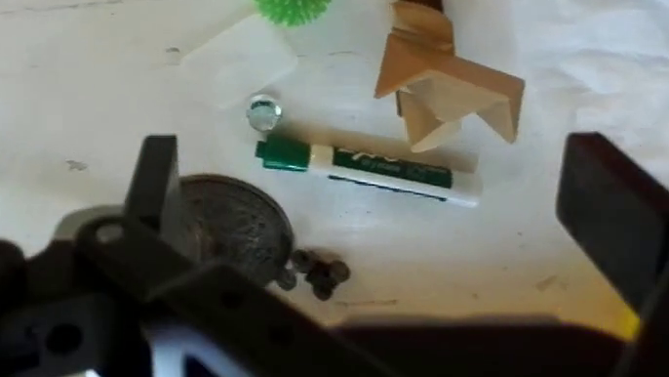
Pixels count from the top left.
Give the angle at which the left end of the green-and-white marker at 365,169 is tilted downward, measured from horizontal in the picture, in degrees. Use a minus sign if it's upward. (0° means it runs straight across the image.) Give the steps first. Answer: Ends: left 256,148; right 480,191
Result: -11
